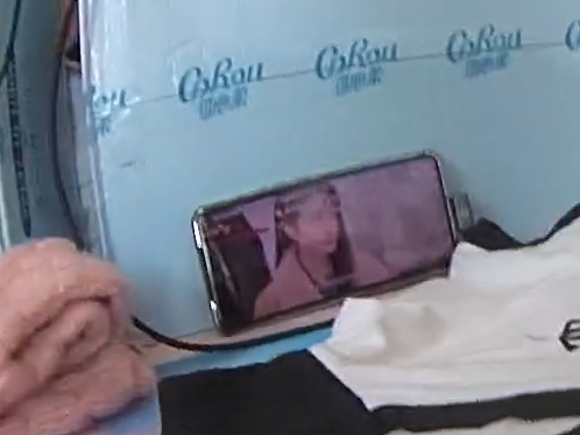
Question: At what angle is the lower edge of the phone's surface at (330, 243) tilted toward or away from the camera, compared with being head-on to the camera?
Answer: 6° toward

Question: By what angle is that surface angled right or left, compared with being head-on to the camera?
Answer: 10° right

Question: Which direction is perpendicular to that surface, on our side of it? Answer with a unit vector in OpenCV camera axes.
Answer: [0.12, -0.12, -0.99]

